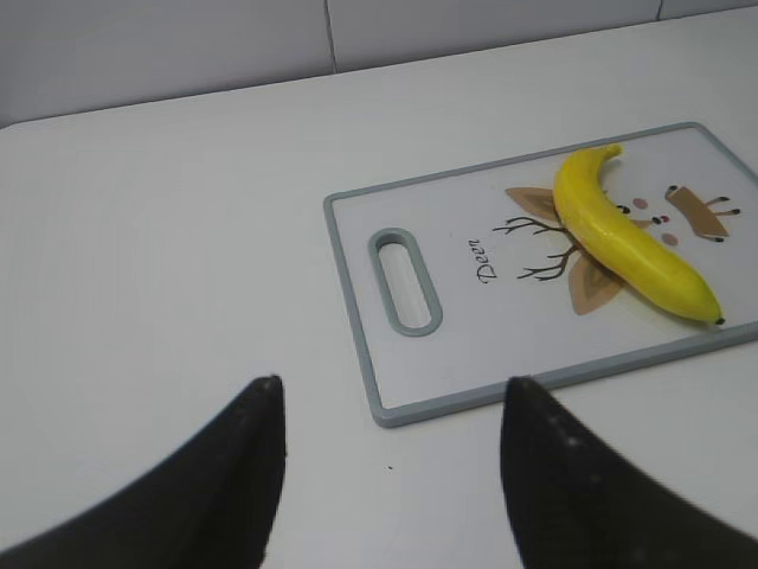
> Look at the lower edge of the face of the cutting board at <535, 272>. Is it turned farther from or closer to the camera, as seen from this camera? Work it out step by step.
Normal (right, down, forward): [-0.08, -0.64, -0.77]
Result: closer
